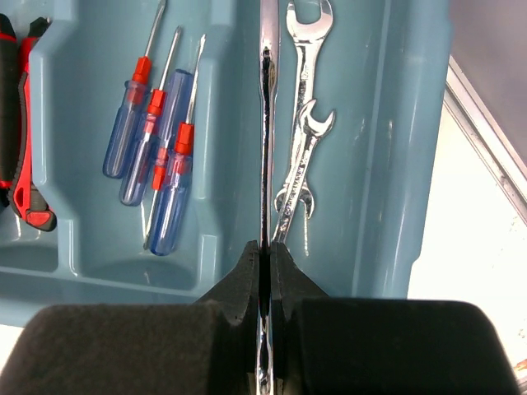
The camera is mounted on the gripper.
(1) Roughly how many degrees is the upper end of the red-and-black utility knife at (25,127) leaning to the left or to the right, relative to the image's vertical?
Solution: 0 deg
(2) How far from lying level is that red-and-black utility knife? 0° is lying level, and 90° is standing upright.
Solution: 7 deg
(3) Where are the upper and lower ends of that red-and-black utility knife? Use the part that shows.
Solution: (25,12) and (24,232)
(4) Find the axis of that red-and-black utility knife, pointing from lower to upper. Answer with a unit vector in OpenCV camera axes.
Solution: [0.01, -1.00, 0.00]
